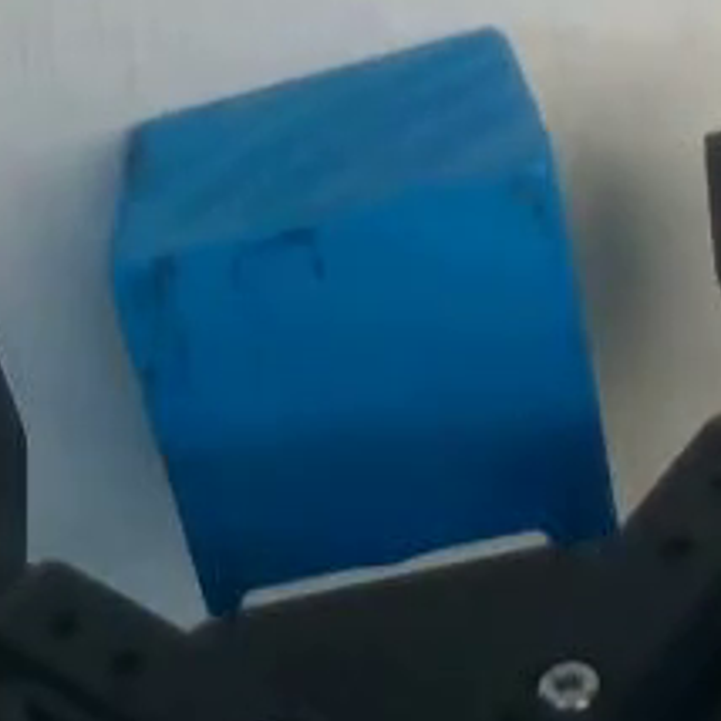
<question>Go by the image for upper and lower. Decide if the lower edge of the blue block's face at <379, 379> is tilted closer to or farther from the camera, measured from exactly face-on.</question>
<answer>Farther from the camera</answer>
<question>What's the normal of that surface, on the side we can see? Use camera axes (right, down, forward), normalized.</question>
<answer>x=0.01, y=0.39, z=-0.92</answer>
